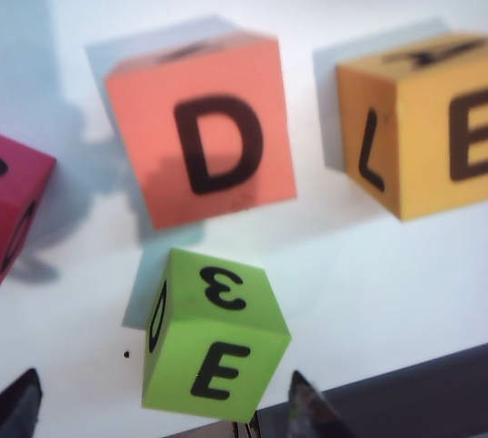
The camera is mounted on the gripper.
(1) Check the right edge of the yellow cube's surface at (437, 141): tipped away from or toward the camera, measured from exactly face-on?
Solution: Away from the camera
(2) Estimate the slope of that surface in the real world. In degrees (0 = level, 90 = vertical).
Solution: 0°
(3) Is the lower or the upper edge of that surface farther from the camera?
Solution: The lower edge
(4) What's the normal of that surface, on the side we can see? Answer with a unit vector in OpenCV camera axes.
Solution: (0.17, 0.45, -0.88)
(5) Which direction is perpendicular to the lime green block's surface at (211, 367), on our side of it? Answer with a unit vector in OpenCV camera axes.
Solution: (0.17, 0.44, -0.88)
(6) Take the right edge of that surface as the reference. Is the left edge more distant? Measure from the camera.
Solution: No
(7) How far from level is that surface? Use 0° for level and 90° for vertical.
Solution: 0°
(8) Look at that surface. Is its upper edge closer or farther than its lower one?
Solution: Closer
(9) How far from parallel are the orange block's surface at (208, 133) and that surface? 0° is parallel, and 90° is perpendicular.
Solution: 0°
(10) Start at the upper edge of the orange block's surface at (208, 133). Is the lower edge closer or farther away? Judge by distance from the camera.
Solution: Farther away
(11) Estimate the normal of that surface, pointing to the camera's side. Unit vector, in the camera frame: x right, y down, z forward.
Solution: (0.18, 0.44, -0.88)
